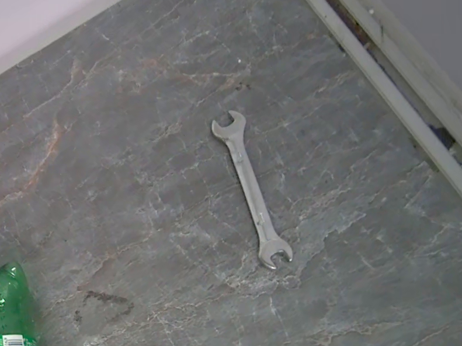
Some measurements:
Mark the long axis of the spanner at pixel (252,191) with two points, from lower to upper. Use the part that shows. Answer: (279,268) and (224,114)
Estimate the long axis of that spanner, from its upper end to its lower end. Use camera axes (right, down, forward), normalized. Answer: x=0.32, y=0.80, z=-0.51
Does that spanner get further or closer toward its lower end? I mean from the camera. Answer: closer
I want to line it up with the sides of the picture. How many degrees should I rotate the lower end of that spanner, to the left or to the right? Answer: turn it to the left by 19°
